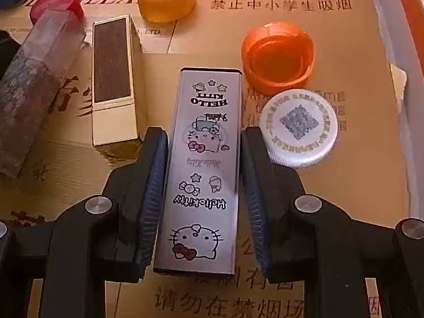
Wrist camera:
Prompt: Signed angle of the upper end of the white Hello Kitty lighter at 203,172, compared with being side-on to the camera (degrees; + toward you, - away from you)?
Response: -19

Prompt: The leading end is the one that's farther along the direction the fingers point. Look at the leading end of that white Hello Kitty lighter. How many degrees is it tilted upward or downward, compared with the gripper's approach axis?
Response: 37° upward

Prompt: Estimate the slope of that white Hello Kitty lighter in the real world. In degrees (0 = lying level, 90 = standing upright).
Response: 2°

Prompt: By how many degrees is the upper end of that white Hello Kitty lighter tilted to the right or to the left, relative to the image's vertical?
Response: 5° to the right

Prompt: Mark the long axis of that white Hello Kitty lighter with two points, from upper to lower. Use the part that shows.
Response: 212,66 and 193,276

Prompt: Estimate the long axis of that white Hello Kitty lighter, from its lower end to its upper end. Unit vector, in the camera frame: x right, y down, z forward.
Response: [0.07, -0.94, 0.34]

